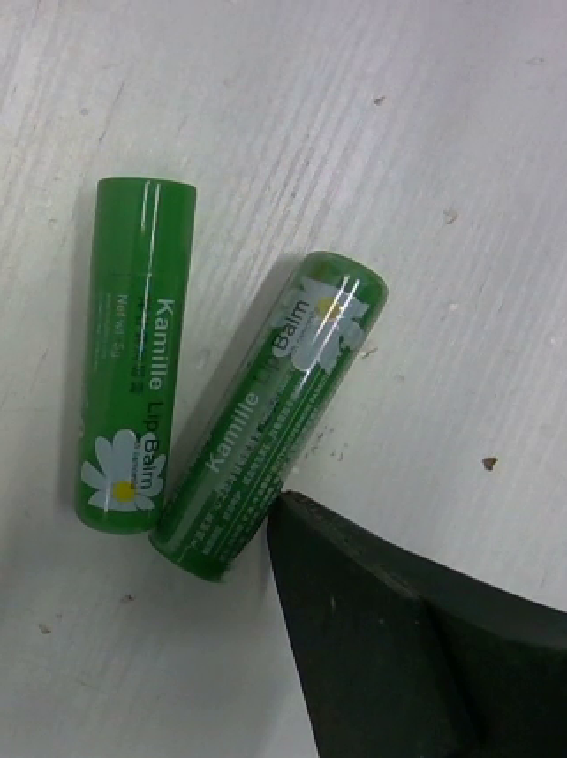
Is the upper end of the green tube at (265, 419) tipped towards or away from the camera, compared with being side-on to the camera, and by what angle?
0 deg.
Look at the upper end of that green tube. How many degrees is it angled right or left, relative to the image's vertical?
Right by 29 deg.
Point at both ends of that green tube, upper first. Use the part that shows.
(354, 261) and (181, 567)
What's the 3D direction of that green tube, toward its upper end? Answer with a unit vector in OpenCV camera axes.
[0.47, -0.88, 0.06]
